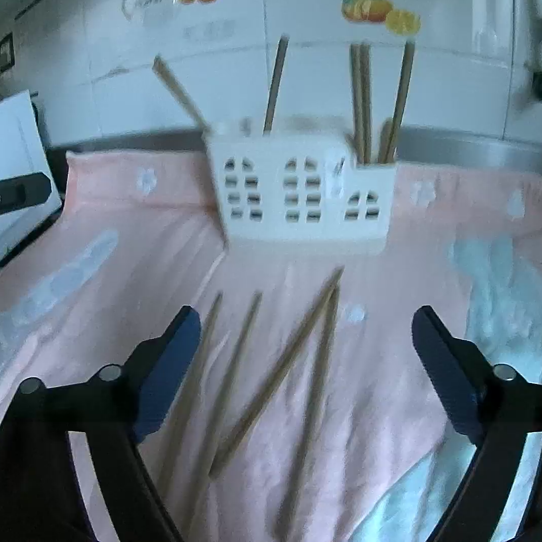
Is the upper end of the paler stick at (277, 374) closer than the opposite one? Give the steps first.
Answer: Ends: upper (341, 267); lower (209, 476)
Axis, lower to upper (right, down, forward): (0.50, -0.61, 0.61)
Result: no
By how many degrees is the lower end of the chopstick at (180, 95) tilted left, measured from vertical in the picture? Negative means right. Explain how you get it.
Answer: Ends: lower (208, 131); upper (153, 58)
Result: -37
